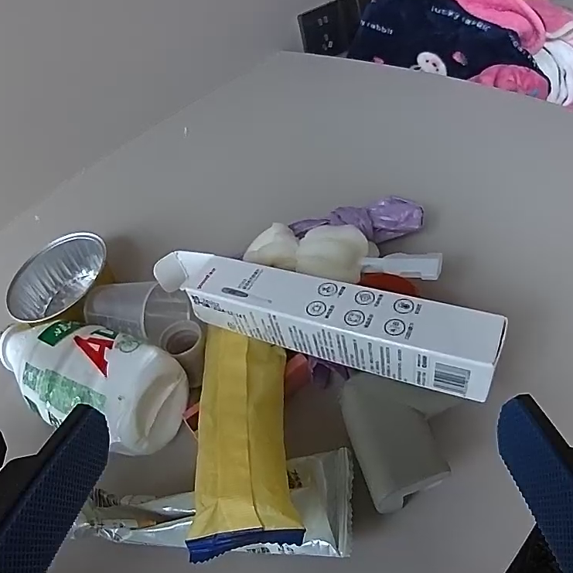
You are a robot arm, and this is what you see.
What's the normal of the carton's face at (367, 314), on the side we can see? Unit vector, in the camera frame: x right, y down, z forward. x=-0.18, y=-0.71, z=-0.68
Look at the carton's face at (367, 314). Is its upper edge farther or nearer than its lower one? farther
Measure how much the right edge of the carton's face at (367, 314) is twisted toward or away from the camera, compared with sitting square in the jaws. toward by 9 degrees
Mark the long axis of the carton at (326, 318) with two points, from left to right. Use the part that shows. (154, 270) and (498, 362)
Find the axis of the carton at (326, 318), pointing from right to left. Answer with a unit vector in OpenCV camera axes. x=-0.87, y=-0.22, z=0.45
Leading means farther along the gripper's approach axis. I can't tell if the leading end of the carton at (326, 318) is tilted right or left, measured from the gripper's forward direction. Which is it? left
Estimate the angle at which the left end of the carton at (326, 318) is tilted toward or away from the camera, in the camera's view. away by 24 degrees
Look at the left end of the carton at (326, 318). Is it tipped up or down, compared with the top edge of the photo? up
